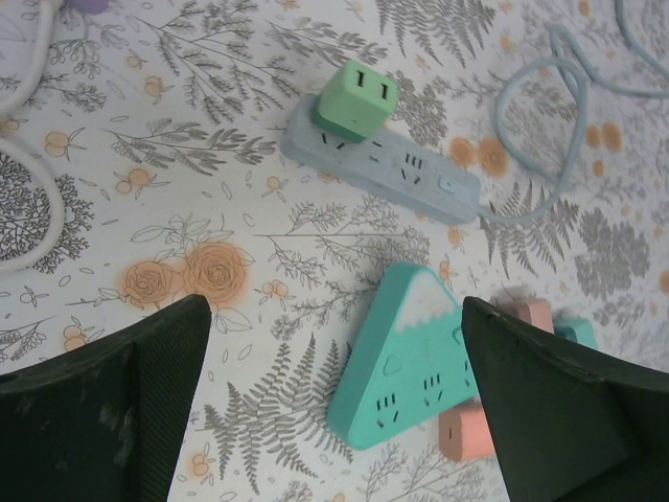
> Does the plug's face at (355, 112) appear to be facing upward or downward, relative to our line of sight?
down
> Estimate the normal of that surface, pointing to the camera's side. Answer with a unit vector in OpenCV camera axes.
(-0.14, 0.92, -0.37)
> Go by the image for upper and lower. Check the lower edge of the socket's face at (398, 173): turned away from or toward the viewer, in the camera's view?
toward
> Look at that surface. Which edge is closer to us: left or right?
left
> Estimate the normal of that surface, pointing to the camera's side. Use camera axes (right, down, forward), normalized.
(0.45, -0.10, -0.89)
